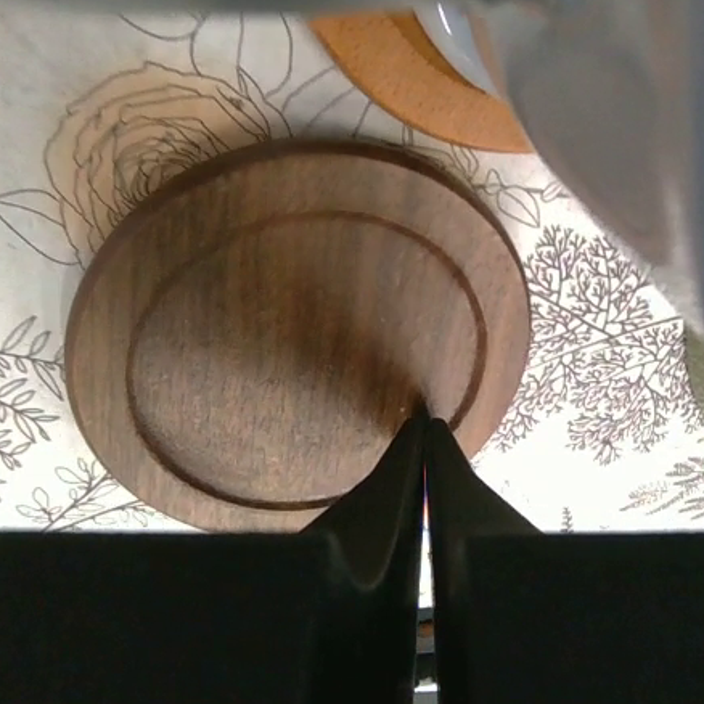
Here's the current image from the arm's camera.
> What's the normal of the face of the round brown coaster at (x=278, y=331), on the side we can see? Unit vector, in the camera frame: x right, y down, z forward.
(0.16, 0.50, -0.85)
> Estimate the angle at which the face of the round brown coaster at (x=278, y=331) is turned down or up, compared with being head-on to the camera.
down by 29 deg
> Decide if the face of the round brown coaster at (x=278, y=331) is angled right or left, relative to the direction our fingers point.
right
